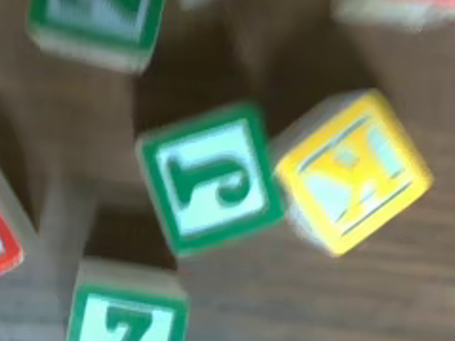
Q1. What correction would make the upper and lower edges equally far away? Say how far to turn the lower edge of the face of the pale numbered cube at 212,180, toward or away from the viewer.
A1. turn it toward the viewer by 4 deg

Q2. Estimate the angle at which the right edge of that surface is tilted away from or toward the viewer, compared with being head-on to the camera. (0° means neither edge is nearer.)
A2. away by 8 deg

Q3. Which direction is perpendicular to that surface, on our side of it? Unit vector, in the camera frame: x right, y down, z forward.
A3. x=0.16, y=0.06, z=-0.99

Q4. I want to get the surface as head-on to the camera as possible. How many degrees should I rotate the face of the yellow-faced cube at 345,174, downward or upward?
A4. turn it up by 5 deg

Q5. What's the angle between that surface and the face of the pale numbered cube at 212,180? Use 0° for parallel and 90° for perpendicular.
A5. 2 deg

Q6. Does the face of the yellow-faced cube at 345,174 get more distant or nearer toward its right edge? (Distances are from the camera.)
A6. more distant

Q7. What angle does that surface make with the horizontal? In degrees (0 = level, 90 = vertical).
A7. 1 deg

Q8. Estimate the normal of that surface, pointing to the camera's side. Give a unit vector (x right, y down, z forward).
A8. x=0.18, y=0.07, z=-0.98

